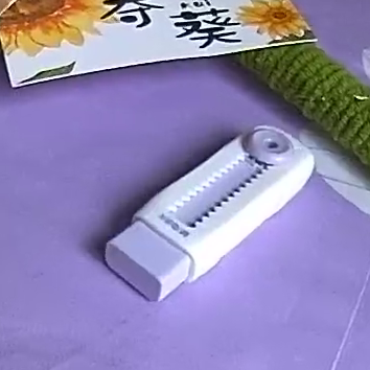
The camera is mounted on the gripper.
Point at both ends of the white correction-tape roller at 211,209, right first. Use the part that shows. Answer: 298,136 and 124,284
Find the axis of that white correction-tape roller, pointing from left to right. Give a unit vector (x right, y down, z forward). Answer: (0.64, -0.52, 0.57)
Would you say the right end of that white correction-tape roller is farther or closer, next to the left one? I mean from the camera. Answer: Farther.
